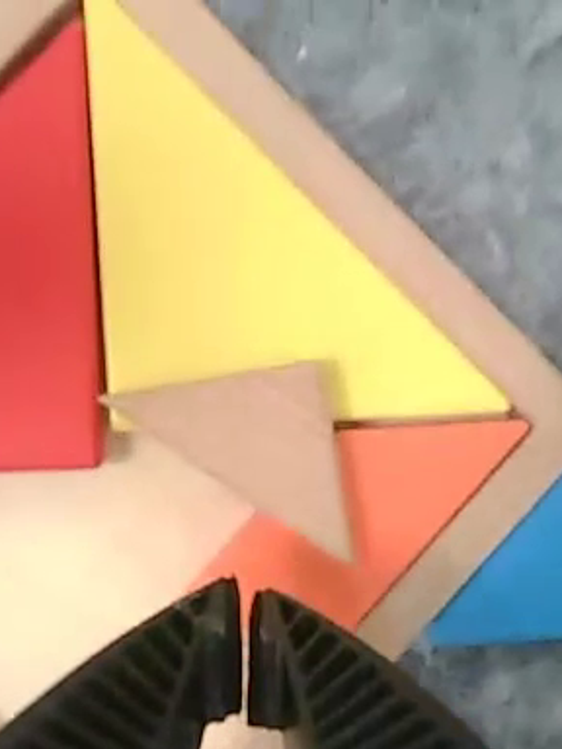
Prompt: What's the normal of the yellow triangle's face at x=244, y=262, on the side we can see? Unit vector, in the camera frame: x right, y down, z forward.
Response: x=0.14, y=0.01, z=-0.99

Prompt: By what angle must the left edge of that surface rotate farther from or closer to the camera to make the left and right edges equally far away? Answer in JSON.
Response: {"turn": "farther", "degrees": 6}

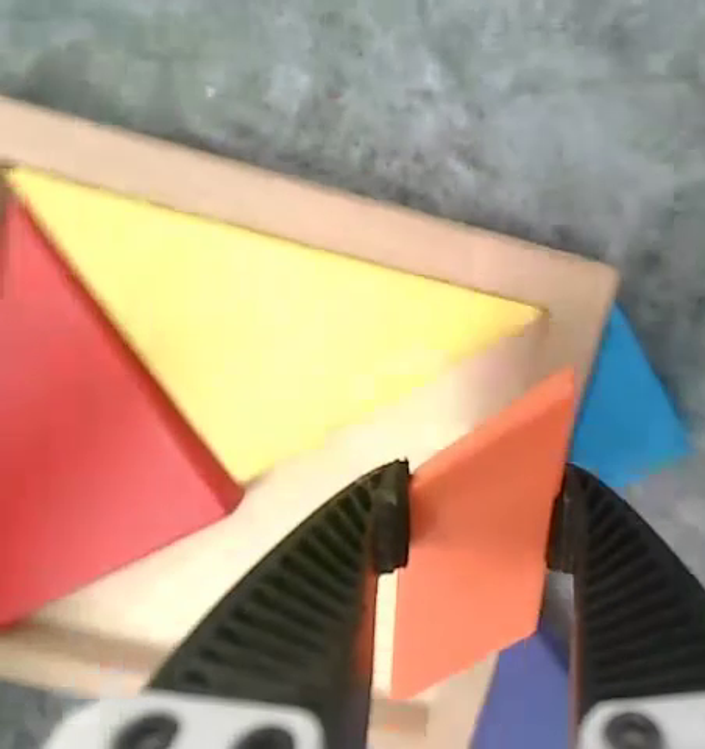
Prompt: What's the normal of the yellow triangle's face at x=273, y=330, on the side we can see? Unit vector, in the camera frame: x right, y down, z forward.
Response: x=-0.21, y=0.32, z=-0.92

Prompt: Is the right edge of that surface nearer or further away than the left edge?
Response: Nearer.

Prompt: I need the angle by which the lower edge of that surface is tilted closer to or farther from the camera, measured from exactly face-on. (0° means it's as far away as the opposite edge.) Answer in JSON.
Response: {"direction": "farther", "degrees": 16}

